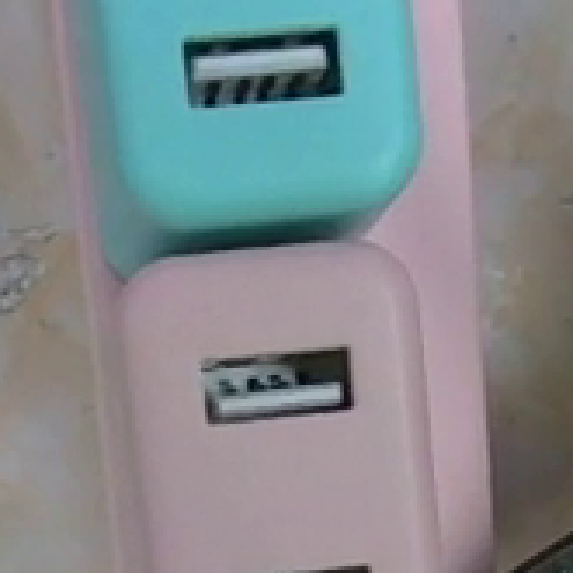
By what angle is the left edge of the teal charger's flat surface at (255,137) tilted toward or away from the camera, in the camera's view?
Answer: Away by 5°.
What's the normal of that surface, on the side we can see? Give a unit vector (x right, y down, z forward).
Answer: [-0.07, -0.07, -1.00]
